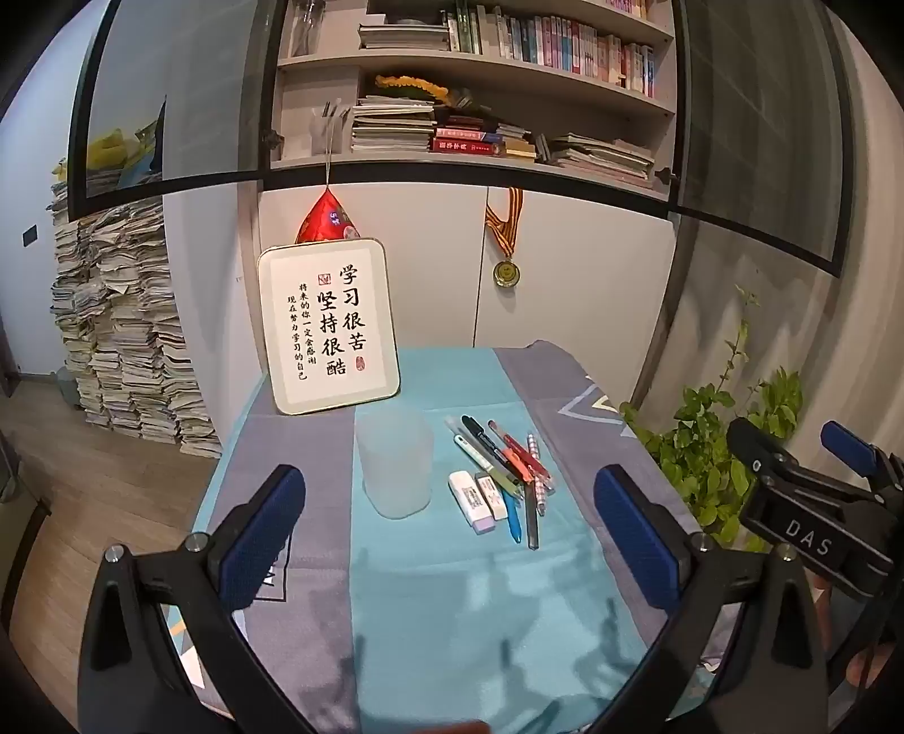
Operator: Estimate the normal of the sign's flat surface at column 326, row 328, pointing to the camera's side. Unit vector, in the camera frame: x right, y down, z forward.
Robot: x=0.40, y=0.07, z=-0.91
